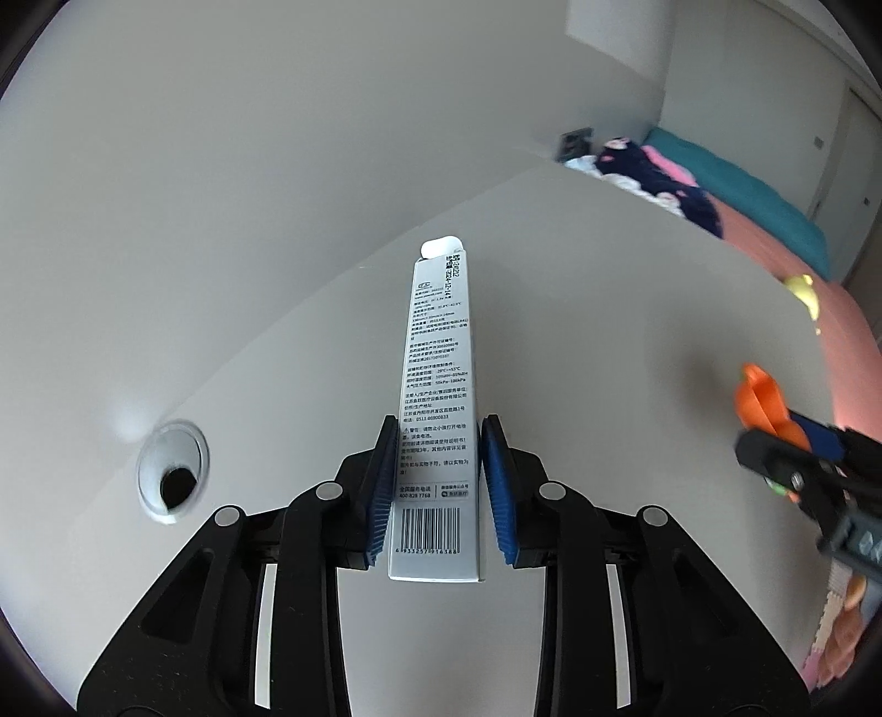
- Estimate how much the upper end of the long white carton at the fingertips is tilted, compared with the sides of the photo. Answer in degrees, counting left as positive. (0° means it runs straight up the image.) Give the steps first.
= Ends: upper x=441, y=236; lower x=433, y=581
Result: -1
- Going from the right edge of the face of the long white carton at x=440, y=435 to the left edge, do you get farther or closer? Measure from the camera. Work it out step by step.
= Normal (right, down, forward): (-0.28, -0.58, -0.77)
Result: Farther
